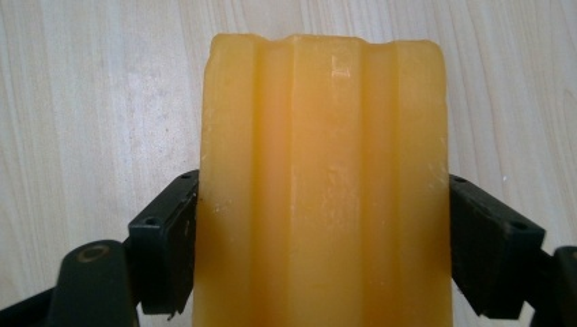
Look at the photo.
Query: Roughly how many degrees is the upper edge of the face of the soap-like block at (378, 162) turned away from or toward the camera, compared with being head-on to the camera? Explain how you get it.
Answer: Normal (right, down, forward): [0.00, -0.08, -1.00]
Result: Away from the camera by 5°
